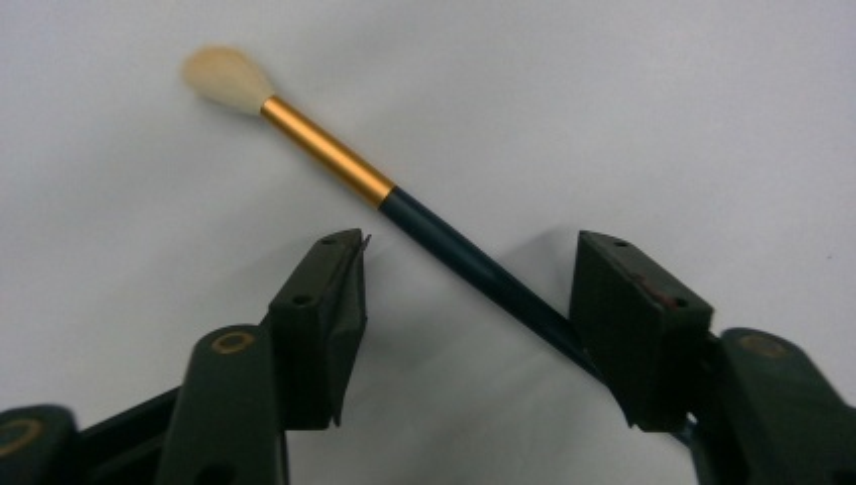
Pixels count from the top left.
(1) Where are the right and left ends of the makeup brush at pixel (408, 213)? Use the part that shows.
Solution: (602, 366) and (196, 47)
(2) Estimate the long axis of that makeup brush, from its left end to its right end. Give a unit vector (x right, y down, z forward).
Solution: [0.79, 0.62, 0.01]
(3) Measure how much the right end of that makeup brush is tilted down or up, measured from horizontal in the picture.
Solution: Down by 38 degrees
